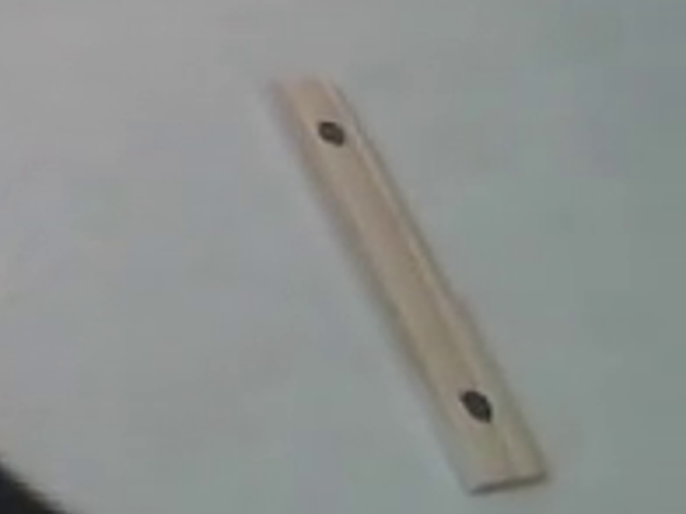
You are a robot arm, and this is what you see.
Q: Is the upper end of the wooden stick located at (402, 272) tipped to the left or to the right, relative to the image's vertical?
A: to the left
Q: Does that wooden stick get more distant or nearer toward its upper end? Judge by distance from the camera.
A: more distant
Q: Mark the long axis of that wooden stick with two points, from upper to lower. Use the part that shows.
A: (298, 77) and (515, 485)
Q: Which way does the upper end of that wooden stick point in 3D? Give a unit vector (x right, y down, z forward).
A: [-0.37, -0.86, 0.35]
